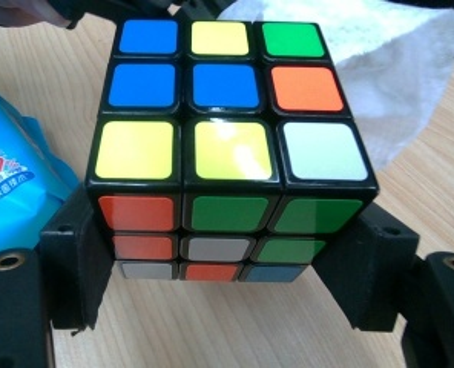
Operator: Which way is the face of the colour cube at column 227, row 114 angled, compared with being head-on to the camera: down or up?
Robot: Up
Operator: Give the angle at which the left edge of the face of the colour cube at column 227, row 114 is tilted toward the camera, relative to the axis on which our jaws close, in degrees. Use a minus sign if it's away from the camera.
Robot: 0
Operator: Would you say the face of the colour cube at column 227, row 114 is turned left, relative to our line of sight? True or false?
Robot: False
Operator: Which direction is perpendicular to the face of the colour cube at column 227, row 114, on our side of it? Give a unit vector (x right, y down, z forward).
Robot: x=0.13, y=-0.54, z=-0.83
